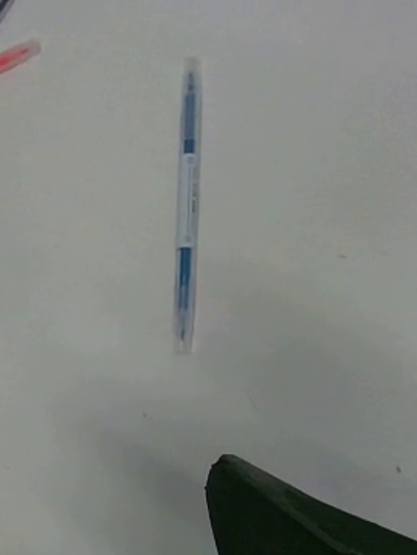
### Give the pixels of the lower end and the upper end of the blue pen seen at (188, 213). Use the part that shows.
(183, 352) and (194, 57)

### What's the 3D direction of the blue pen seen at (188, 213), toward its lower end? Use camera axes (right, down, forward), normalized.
[-0.02, 0.98, -0.21]

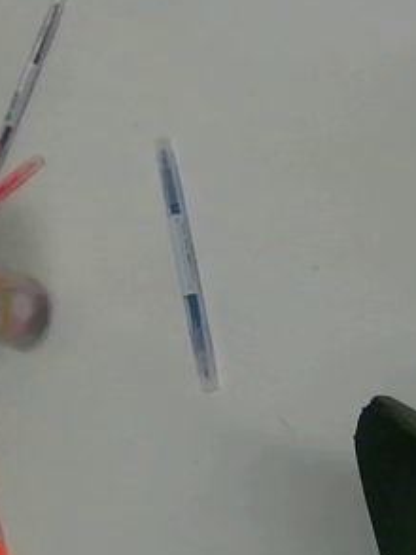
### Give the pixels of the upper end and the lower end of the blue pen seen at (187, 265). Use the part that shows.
(162, 139) and (211, 391)

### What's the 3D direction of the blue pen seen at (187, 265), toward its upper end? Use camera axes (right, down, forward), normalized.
[-0.19, -0.92, 0.34]

